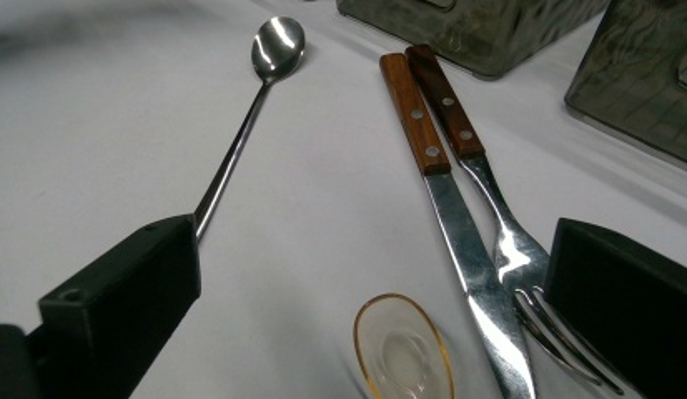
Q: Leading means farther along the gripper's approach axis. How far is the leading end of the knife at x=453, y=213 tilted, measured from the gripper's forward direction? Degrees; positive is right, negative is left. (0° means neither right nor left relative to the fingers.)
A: -10
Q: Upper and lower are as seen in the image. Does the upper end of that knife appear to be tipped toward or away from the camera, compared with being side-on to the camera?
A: away
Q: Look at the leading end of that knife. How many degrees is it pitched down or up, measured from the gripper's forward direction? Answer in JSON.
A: {"direction": "up", "degrees": 36}
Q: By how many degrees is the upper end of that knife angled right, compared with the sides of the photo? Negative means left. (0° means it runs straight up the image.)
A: -22
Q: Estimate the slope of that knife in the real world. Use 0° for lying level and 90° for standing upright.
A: 4 degrees
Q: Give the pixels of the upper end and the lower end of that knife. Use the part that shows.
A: x=389, y=53 and x=526, y=398
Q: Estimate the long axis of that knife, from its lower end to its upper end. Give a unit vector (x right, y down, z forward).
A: (-0.15, -0.80, 0.58)
